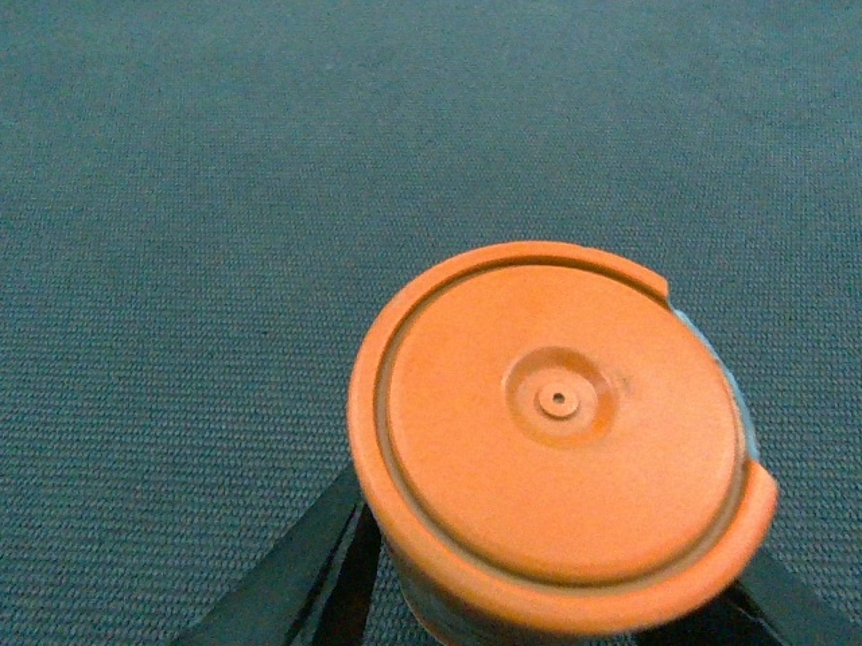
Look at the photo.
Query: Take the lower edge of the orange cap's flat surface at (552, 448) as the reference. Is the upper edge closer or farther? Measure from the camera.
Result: Farther.
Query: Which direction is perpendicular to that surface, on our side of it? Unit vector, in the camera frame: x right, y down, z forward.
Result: (0.01, -0.46, -0.89)
